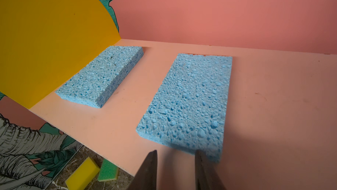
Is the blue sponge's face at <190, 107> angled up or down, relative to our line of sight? up
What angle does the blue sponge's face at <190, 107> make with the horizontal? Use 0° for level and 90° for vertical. 0°
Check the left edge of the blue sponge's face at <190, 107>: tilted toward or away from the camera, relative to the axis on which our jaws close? away
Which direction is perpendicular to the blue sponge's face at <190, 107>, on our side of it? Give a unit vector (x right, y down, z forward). x=-0.20, y=-0.66, z=-0.73
